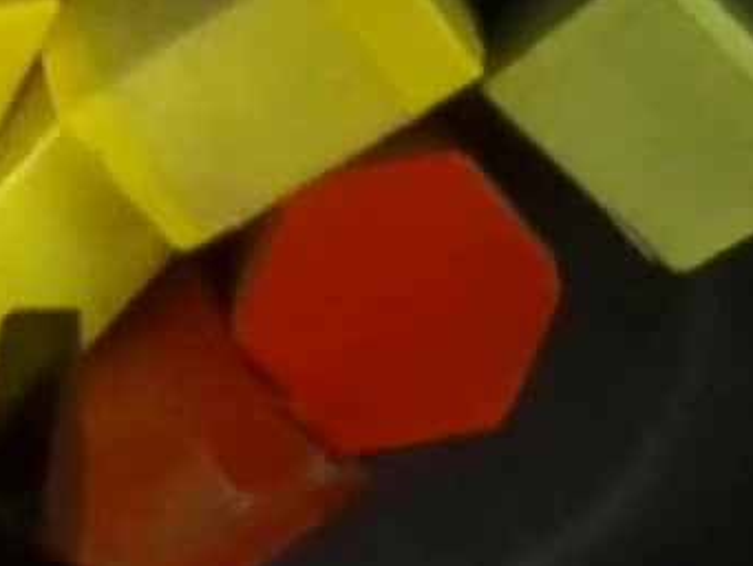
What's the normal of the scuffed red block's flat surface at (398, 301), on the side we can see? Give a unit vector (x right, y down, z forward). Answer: (0.23, 0.38, -0.90)
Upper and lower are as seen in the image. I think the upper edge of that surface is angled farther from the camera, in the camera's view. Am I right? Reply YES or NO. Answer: NO
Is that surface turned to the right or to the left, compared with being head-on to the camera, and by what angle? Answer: 15° right
